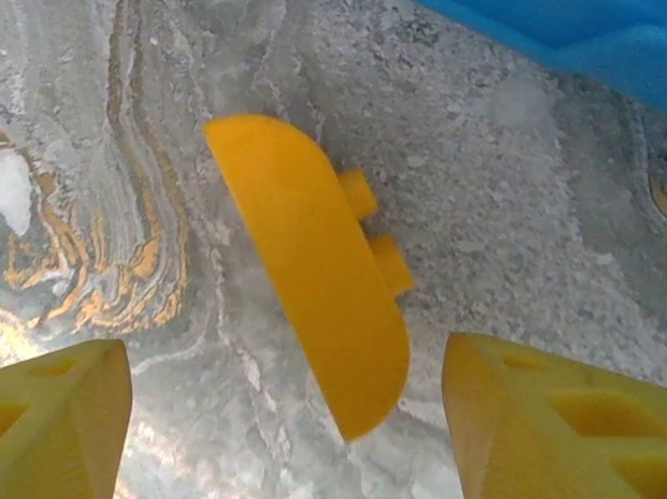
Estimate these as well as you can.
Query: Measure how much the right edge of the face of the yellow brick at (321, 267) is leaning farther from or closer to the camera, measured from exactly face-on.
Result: 2° closer.
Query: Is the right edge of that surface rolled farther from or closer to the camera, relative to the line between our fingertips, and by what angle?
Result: 5° closer.
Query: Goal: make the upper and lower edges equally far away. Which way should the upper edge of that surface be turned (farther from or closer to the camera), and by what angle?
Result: Turn it 10° farther from the camera.
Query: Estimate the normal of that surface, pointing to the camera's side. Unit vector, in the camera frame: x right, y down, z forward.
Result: (-0.01, 0.14, -0.99)
